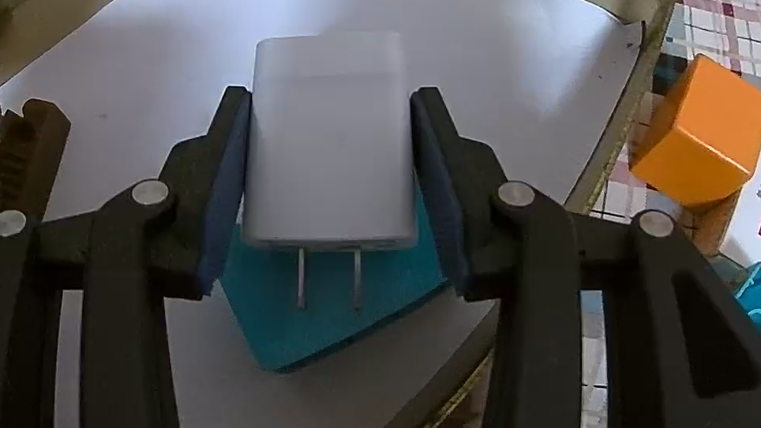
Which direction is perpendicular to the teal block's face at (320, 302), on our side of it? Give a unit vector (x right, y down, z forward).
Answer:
[0.03, -0.29, -0.96]
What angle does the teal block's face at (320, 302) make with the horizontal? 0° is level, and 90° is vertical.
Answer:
3 degrees
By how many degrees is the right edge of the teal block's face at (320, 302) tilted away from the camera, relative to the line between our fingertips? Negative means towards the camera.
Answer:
-4
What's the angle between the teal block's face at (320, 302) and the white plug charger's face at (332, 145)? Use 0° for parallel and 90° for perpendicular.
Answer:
11 degrees
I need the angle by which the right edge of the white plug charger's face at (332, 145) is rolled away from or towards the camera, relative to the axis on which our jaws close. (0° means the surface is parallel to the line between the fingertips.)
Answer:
towards by 7 degrees
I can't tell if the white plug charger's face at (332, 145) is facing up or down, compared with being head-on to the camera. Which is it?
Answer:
up
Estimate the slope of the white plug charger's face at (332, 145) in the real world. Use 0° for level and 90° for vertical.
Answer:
11 degrees
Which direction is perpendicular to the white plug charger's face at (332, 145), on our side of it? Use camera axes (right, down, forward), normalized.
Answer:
[-0.01, -0.11, -0.99]
